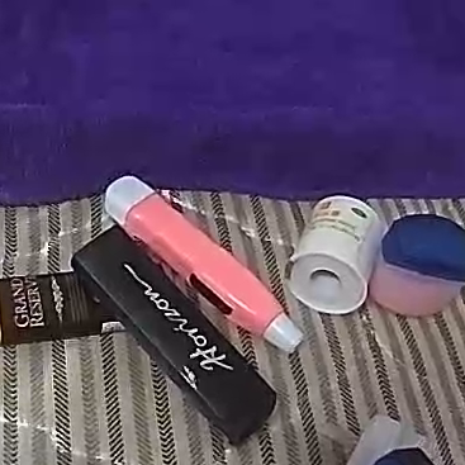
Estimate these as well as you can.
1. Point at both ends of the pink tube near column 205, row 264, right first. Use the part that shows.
column 299, row 345 and column 111, row 184
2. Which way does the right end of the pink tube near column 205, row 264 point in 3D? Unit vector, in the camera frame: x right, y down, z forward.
x=0.75, y=0.61, z=-0.27
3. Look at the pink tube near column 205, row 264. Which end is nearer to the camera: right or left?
The right end
